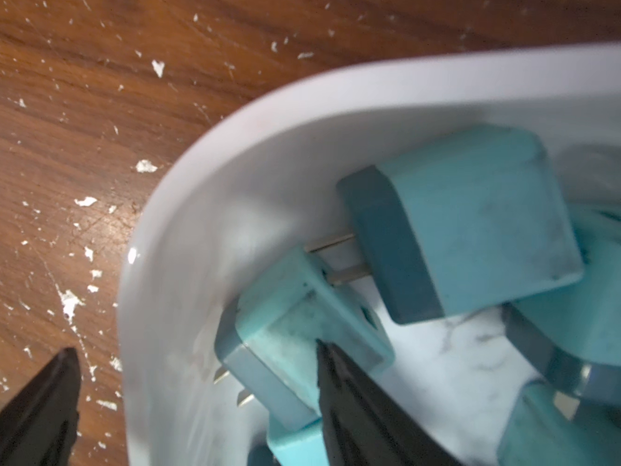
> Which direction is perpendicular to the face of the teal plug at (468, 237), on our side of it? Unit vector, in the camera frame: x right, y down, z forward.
[0.10, 0.35, -0.93]
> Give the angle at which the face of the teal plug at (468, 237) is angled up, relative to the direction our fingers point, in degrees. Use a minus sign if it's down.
13
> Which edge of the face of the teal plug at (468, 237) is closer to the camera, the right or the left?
Left.
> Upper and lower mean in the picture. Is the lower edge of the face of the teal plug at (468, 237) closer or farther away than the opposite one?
Farther away.
